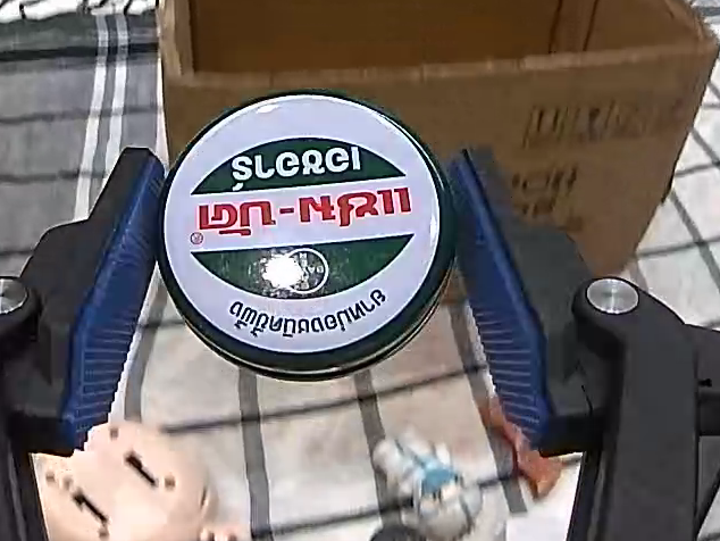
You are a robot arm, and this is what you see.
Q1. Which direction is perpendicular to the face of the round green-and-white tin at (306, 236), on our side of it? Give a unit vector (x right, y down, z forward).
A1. (-0.01, -0.23, -0.97)

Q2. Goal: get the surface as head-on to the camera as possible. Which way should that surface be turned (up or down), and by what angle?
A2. turn it down by 16°

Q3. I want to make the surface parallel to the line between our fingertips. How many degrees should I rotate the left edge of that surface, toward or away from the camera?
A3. turn it toward the camera by 6°

